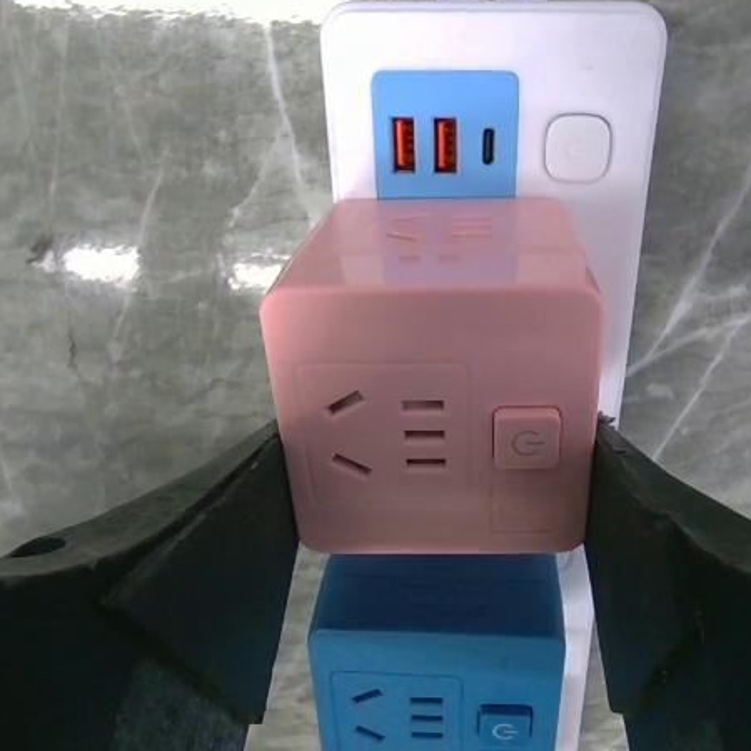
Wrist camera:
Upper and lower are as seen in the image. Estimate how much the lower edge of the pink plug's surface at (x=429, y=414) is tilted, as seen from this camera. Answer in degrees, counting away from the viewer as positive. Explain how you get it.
Normal (right, down, forward): (-0.15, 0.48, -0.86)
Result: 32

